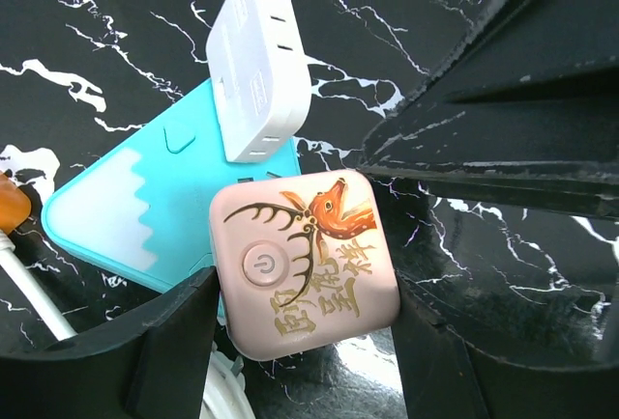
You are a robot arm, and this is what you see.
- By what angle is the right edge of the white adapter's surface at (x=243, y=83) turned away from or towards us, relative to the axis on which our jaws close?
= Towards by 53°.
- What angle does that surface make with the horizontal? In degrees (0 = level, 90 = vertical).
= 64°.
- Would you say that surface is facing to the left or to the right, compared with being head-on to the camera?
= Left.
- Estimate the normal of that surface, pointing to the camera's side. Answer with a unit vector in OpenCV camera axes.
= x=-0.80, y=0.10, z=-0.59
